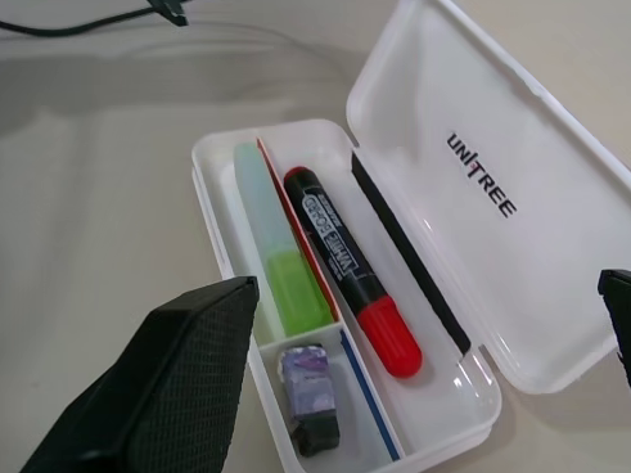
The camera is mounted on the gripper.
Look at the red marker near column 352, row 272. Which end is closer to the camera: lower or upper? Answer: lower
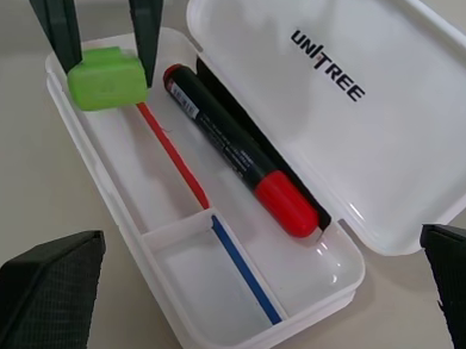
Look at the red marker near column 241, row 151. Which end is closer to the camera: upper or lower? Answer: lower
